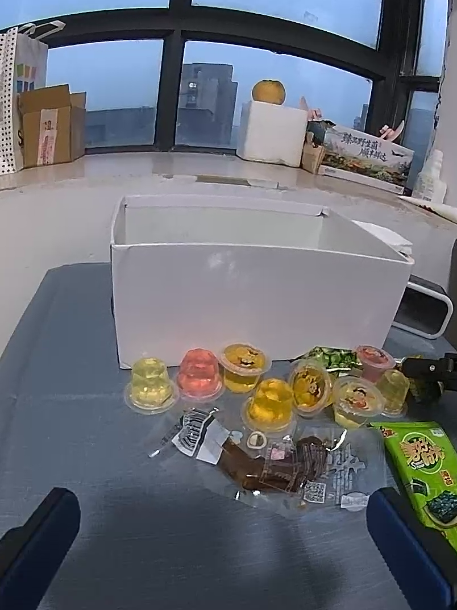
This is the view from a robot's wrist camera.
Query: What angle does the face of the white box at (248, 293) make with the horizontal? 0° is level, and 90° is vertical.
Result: 89°
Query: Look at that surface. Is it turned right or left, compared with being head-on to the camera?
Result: right
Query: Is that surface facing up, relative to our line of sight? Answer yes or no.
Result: no
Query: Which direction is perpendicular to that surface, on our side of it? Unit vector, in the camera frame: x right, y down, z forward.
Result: [0.22, 0.50, -0.84]
